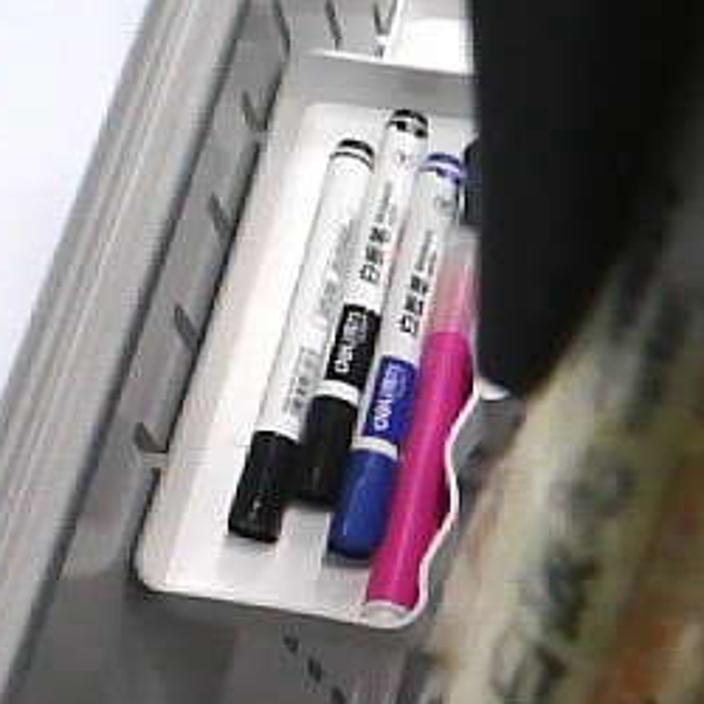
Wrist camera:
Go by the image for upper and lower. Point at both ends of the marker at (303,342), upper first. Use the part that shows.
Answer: (358,140) and (249,538)
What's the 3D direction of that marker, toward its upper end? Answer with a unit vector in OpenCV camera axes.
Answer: x=0.22, y=-0.85, z=0.47
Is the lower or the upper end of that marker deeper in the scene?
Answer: the upper end
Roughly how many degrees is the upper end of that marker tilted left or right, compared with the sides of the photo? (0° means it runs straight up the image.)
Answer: 15° right
